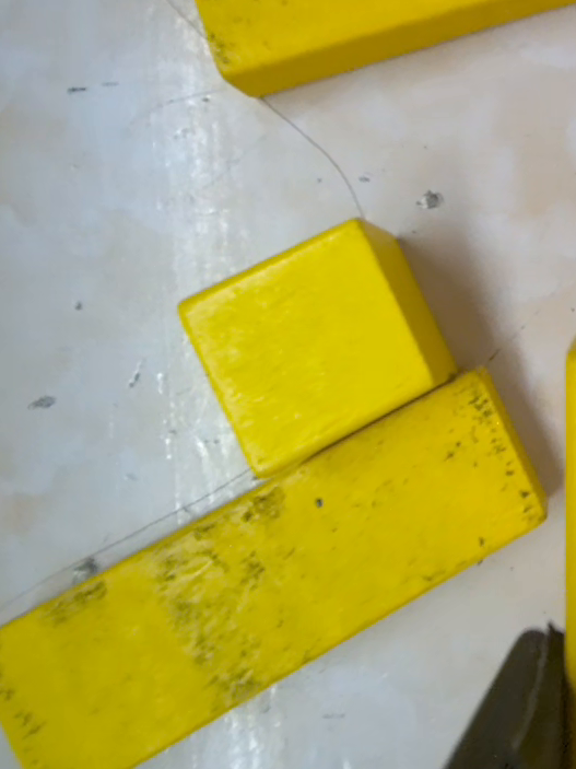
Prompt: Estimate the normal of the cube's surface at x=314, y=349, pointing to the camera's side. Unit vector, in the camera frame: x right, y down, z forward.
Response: [-0.32, 0.07, -0.94]

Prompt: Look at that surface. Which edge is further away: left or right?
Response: left

